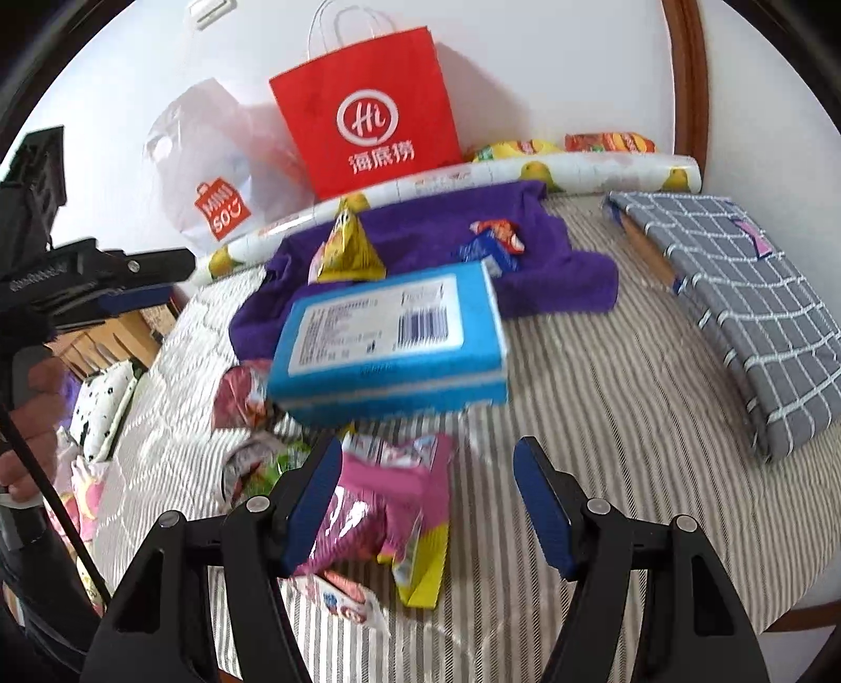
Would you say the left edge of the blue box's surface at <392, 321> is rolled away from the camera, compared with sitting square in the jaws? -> yes
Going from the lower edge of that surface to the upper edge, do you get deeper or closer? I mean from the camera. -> deeper
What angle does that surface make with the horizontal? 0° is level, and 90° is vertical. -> 3 degrees
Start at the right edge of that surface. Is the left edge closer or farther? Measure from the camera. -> farther
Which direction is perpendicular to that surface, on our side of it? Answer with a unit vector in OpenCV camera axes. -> x=-0.24, y=-0.63, z=-0.74
